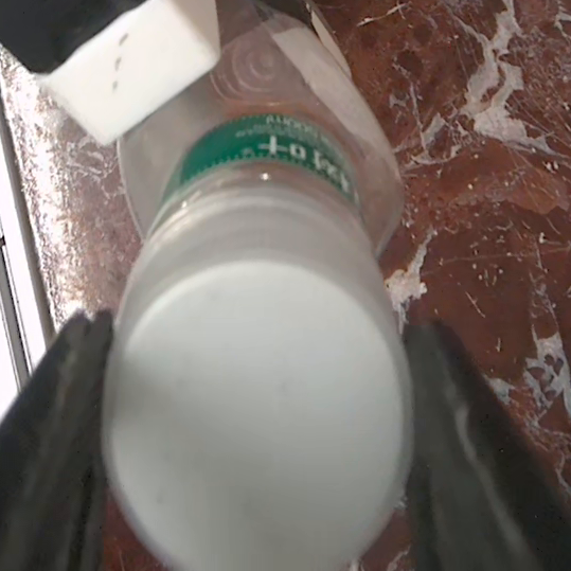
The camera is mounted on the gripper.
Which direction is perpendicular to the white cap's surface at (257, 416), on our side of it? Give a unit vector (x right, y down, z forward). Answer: x=0.02, y=0.39, z=-0.92
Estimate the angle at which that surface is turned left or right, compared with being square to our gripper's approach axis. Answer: Left by 1 deg
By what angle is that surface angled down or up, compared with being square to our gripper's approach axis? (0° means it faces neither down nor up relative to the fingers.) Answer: Up by 28 deg
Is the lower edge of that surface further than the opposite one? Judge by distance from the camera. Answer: Yes
